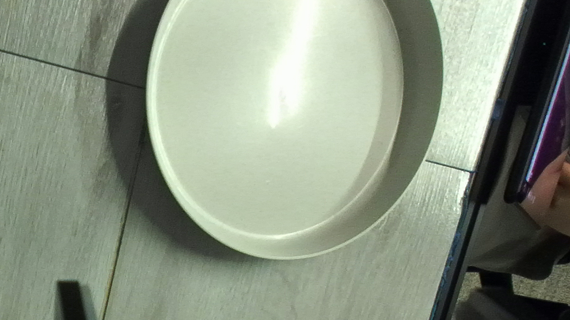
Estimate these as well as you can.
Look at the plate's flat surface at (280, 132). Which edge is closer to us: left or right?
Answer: left
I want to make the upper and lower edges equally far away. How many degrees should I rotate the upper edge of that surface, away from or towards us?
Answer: turn it towards us by 3 deg
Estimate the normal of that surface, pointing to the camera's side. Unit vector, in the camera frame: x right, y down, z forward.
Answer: [0.58, -0.01, -0.82]
